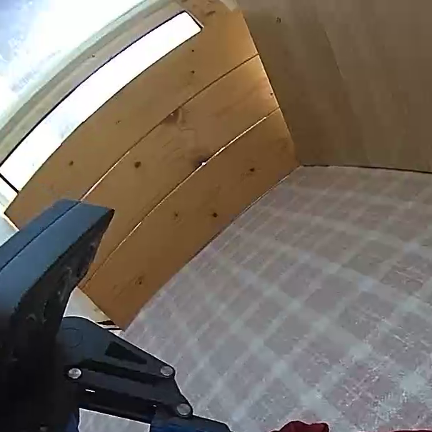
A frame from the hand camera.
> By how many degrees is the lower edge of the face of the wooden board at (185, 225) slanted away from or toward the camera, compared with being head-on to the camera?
1° toward the camera
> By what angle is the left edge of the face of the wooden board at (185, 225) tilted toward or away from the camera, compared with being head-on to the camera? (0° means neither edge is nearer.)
1° toward the camera
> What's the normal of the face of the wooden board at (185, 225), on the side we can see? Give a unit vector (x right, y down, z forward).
x=0.08, y=-0.04, z=-1.00
